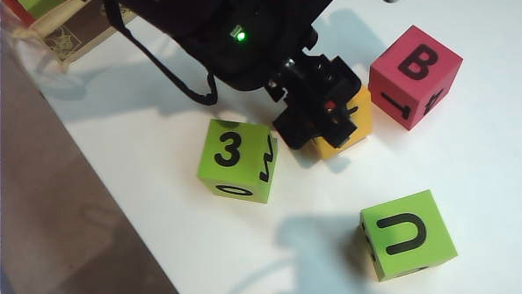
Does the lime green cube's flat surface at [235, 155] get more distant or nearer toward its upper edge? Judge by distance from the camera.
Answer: More distant.
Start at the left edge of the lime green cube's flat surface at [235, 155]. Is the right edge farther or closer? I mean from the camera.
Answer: Closer.
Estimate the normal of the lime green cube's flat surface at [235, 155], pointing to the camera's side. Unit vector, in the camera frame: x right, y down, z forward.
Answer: (-0.17, -0.39, -0.90)
